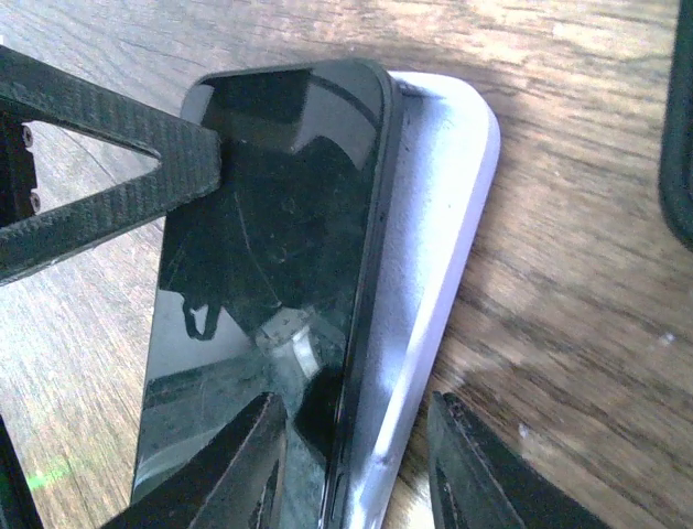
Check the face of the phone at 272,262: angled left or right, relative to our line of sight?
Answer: left
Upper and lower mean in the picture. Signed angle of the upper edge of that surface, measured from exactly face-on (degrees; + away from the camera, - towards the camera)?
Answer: 4
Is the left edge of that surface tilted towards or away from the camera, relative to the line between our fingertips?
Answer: away
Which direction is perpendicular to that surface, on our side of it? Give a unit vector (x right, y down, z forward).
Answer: (-0.57, -0.05, -0.82)
